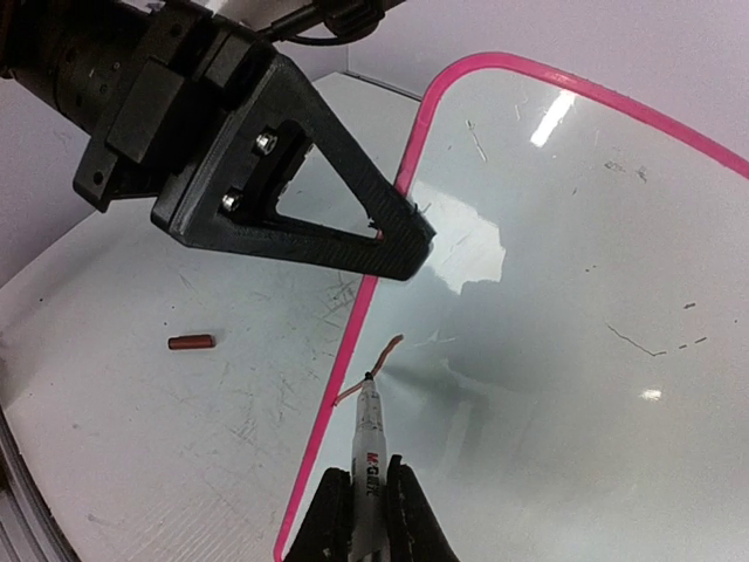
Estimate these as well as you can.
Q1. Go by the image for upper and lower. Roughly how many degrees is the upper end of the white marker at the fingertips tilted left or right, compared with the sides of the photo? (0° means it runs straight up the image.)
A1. 0°

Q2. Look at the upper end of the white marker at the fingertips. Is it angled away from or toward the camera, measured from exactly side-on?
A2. away

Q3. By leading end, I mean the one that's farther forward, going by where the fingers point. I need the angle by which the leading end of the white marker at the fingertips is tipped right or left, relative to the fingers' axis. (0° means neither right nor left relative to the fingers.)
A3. 0°

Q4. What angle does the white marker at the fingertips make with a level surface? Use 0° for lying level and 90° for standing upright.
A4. 33°

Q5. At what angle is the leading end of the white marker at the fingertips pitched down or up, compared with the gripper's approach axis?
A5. 7° down

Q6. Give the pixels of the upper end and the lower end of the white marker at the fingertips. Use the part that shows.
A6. (369, 374) and (369, 561)

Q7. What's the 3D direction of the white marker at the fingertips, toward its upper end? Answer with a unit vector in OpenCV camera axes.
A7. [-0.01, -0.33, 0.95]

